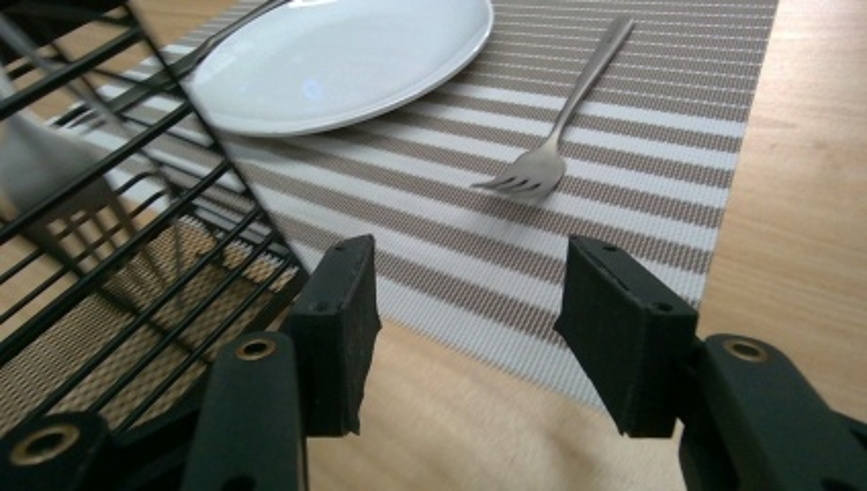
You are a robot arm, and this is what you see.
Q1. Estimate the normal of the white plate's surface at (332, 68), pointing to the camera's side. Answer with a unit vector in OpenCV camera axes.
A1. x=-0.18, y=-0.63, z=-0.76

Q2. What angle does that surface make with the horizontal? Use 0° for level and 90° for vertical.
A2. 0°

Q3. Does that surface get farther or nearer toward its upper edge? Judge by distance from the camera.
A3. farther

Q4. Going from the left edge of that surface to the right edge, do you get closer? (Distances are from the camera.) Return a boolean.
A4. true

